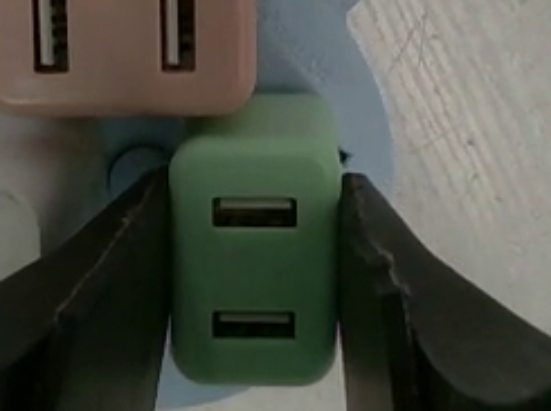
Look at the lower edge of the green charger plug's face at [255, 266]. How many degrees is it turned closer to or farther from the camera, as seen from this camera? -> farther by 24°
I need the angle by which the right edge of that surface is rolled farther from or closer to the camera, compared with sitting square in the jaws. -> farther by 2°
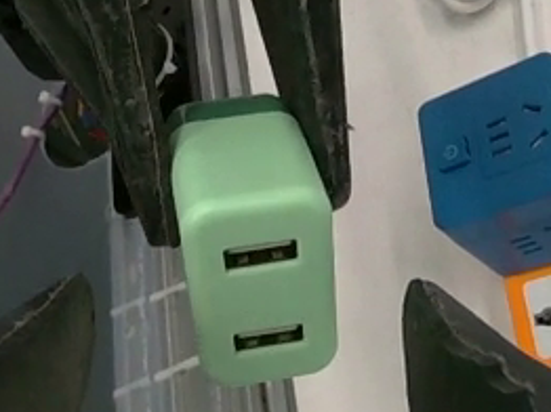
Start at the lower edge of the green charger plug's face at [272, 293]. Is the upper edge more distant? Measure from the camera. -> nope
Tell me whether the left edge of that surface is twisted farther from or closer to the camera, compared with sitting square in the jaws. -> closer
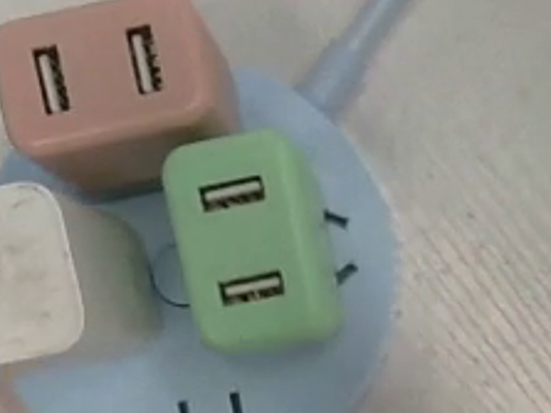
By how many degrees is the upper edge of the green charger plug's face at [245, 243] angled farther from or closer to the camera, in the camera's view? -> farther by 6°
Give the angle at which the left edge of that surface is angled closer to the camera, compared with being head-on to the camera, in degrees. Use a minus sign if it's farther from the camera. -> -10
